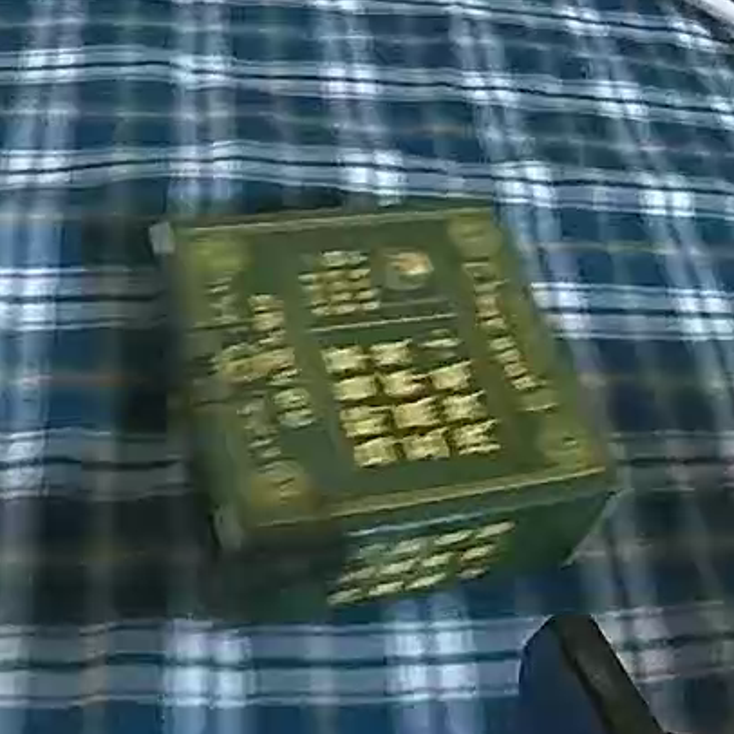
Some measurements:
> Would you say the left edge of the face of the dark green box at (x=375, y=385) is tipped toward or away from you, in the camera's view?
toward me
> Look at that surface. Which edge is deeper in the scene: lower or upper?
the upper edge
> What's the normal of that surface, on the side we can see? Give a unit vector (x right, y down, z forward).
[0.20, -0.59, -0.78]
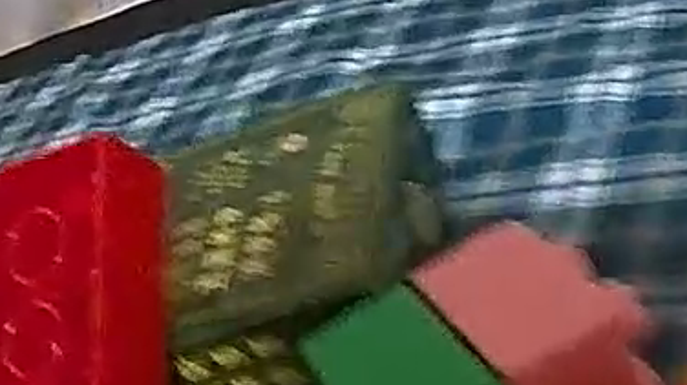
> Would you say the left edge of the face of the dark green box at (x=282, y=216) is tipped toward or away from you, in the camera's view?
away from me
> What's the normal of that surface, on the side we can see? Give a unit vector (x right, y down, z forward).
[-0.38, -0.76, -0.52]
